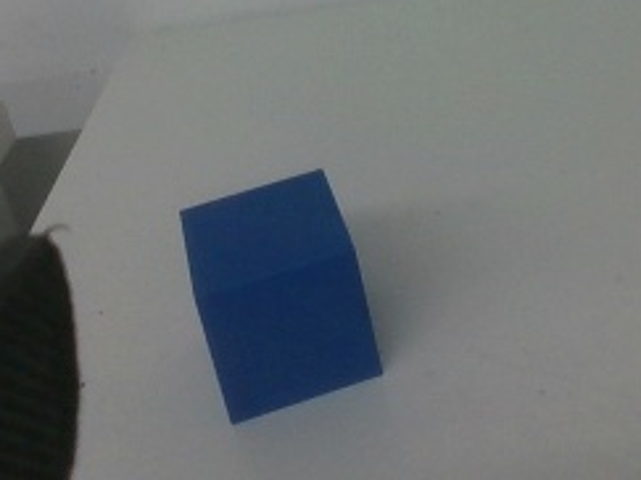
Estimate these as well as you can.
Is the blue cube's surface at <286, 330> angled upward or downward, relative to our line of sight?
downward

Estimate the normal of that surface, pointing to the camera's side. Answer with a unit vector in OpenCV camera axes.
(0.20, 0.61, -0.77)

